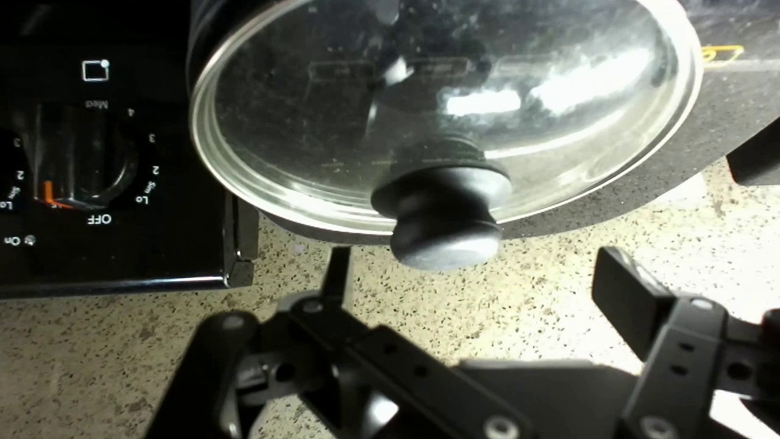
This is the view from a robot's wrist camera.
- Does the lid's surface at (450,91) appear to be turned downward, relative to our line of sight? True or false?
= True
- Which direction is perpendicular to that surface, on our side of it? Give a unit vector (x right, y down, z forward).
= [0.04, 0.90, -0.43]
